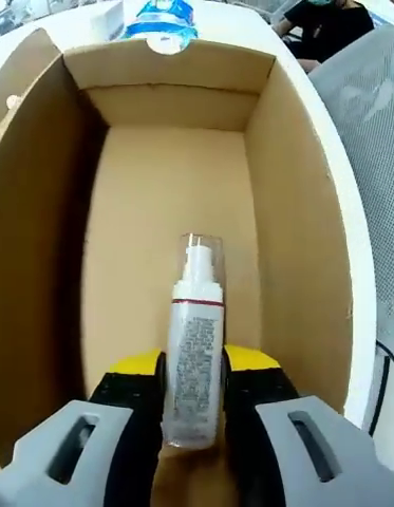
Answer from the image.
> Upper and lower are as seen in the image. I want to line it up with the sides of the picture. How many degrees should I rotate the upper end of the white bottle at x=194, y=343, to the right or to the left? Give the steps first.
Ends: upper x=199, y=235; lower x=189, y=448
Result: turn it to the left by 3 degrees
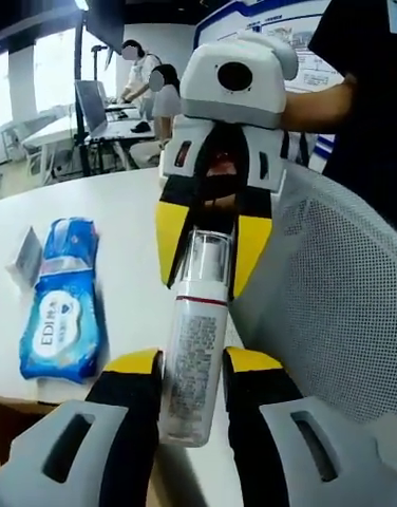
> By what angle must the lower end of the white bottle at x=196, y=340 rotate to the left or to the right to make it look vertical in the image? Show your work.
Ends: lower x=181, y=445; upper x=209, y=231
Result: turn it to the right by 8 degrees
